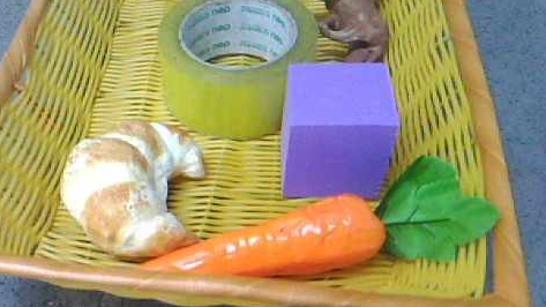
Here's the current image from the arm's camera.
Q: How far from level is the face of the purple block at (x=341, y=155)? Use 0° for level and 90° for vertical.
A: 85°
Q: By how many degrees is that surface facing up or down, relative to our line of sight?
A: 43° down
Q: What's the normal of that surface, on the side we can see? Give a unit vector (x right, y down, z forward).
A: (0.00, 0.67, -0.74)
